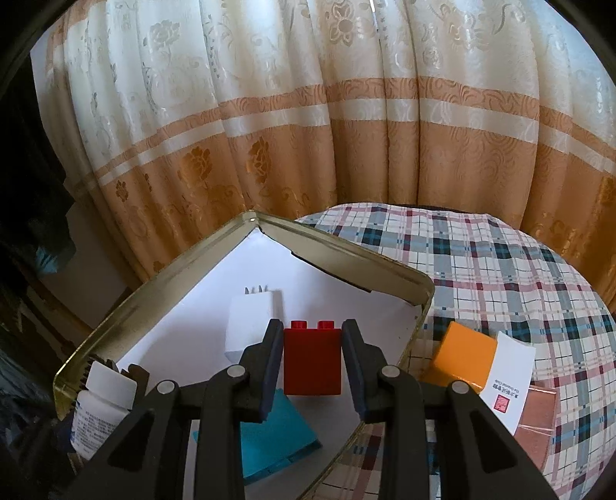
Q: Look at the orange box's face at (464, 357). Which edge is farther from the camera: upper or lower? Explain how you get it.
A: Normal (right, down, forward): x=-0.16, y=-0.73, z=-0.67
Result: upper
